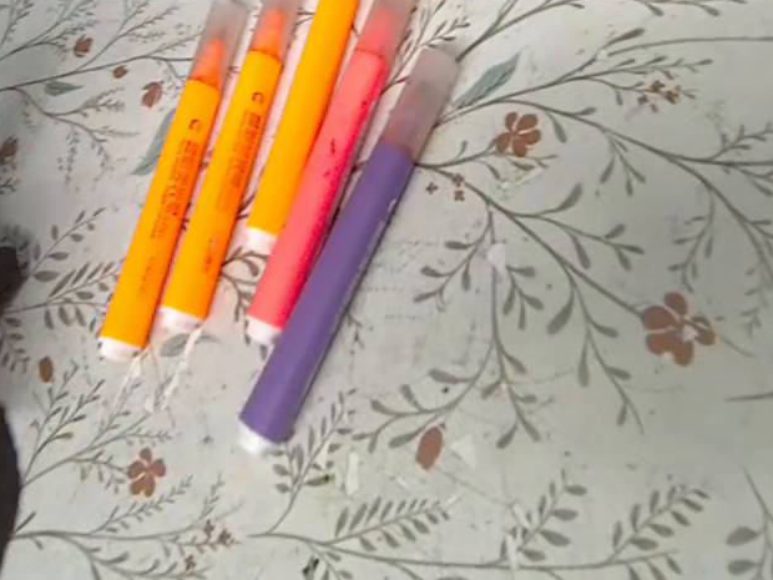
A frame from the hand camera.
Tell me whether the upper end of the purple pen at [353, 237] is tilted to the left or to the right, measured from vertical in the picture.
To the right.

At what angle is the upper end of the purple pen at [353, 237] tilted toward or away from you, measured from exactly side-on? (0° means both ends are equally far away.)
Away from me by 4°.

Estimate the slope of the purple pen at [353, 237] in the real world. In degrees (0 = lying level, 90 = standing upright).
1°.

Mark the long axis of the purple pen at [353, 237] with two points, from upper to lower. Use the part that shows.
[443, 51] and [250, 451]

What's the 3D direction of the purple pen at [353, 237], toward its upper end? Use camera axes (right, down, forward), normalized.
x=0.46, y=-0.89, z=0.04

